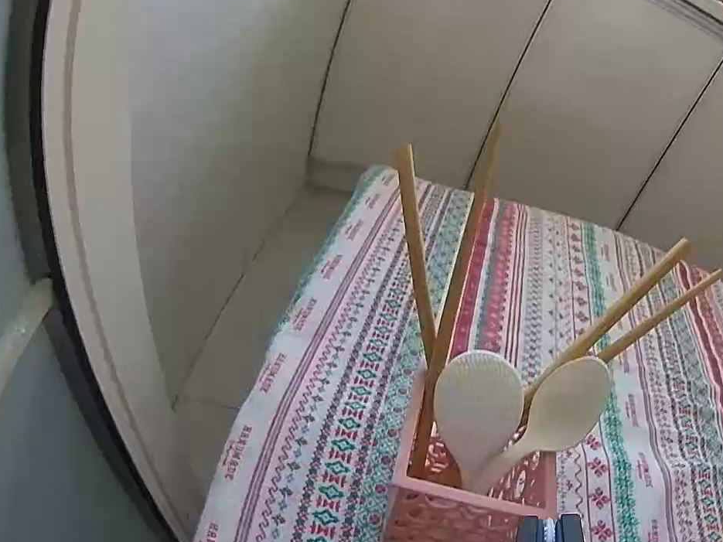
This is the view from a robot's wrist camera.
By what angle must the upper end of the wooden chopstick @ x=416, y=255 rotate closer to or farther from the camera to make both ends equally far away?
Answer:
turn it 2 degrees farther from the camera
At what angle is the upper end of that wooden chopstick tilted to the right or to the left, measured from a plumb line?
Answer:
29 degrees to the left
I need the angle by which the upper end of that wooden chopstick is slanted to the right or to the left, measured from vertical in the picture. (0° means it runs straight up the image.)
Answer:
8 degrees to the left
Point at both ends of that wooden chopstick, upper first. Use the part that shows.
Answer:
x=403, y=144 and x=433, y=366
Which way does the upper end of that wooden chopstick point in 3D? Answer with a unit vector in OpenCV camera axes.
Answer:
x=-0.18, y=-0.98, z=-0.05
